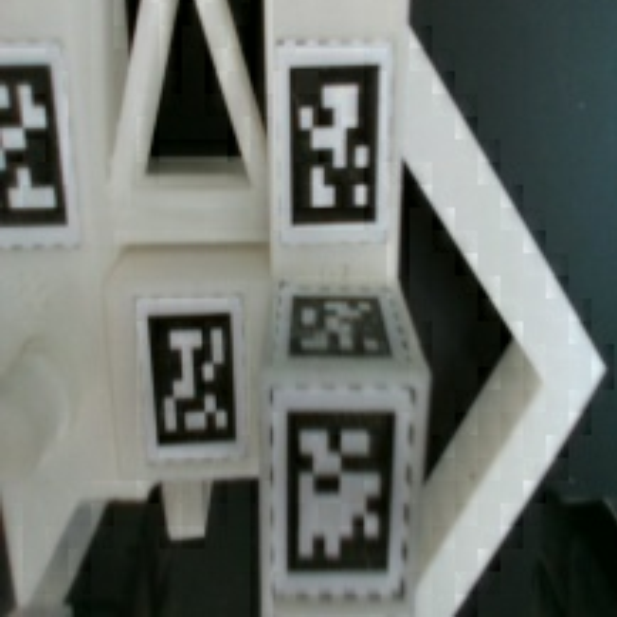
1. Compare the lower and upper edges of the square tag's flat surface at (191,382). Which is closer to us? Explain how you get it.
Normal (right, down, forward): x=0.02, y=0.35, z=-0.93
Result: the upper edge
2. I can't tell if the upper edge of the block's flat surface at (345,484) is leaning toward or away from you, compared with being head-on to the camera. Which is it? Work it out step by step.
Normal (right, down, forward): x=-0.03, y=0.34, z=-0.94
Result: toward me
